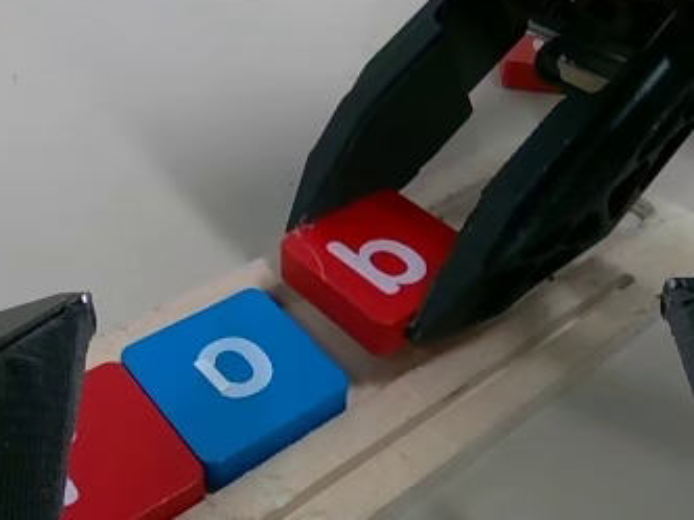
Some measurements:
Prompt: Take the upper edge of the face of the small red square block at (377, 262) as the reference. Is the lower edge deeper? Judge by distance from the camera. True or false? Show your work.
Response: Normal (right, down, forward): (0.06, -0.72, -0.69)
Result: False.

